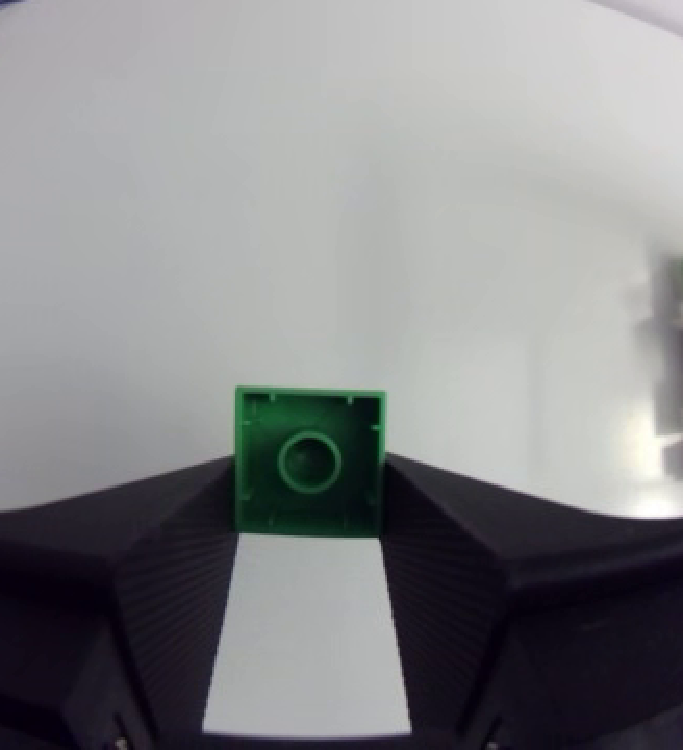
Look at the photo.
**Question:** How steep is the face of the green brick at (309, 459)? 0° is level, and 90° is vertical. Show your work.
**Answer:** Normal (right, down, forward): x=0.08, y=-0.04, z=-1.00
Up: x=0.08, y=-0.18, z=-0.98
Result: 8°

